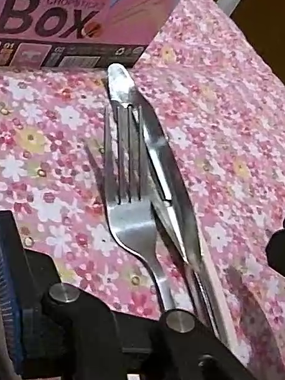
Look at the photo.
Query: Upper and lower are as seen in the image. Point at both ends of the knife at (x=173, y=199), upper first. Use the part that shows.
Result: (x=120, y=60) and (x=208, y=342)
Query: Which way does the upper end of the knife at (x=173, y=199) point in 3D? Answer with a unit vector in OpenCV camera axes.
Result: x=-0.29, y=-0.90, z=0.33
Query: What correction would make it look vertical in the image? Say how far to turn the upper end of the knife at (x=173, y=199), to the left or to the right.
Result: Turn it to the right by 17 degrees.
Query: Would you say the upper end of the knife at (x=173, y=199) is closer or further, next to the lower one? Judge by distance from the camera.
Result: Further.
